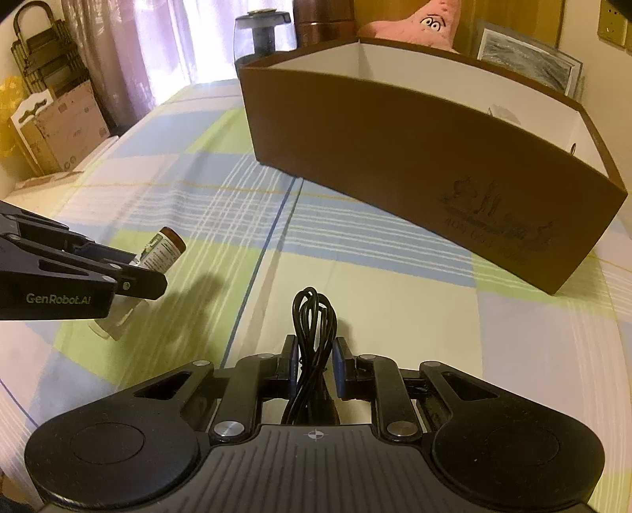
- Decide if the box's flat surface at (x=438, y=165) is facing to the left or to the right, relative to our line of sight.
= To the left.
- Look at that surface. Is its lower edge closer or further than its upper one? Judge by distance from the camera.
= Further.
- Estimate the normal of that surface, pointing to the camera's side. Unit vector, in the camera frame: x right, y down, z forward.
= [-0.59, 0.66, -0.47]
